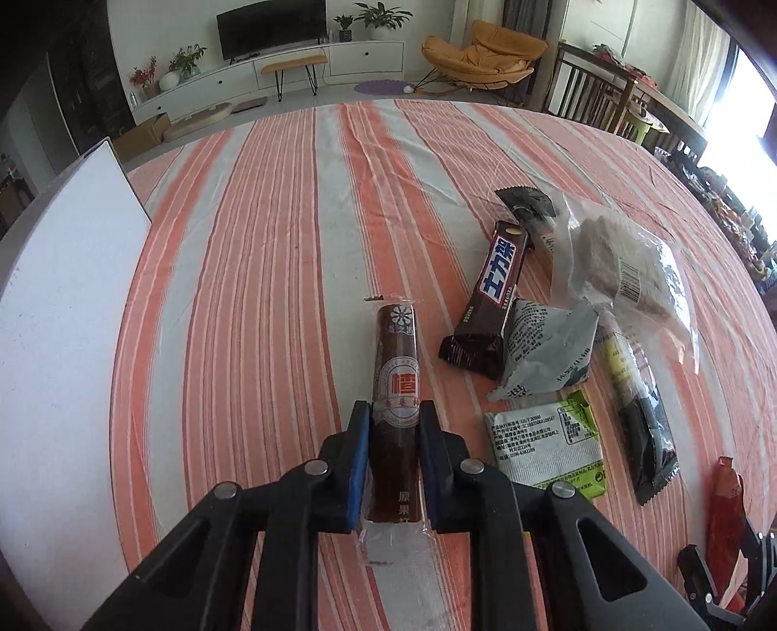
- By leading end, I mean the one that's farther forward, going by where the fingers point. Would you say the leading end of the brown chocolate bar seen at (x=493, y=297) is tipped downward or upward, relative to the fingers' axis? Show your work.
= Ends: upper (x=513, y=223); lower (x=468, y=370)
Axis, lower to upper (right, down, forward): x=0.41, y=-0.81, z=0.41
Fingers: x=0.00, y=-0.21, z=0.98
Result: up
